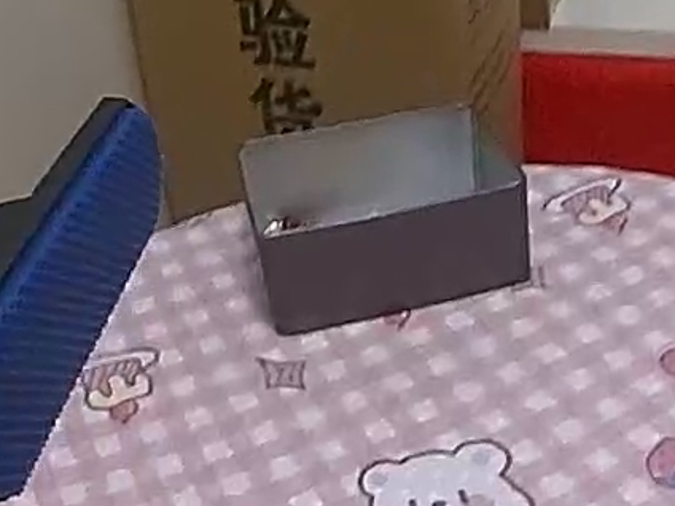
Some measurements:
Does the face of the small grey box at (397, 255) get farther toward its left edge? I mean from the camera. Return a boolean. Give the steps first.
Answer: Normal (right, down, forward): [0.20, 0.56, -0.80]
Result: false
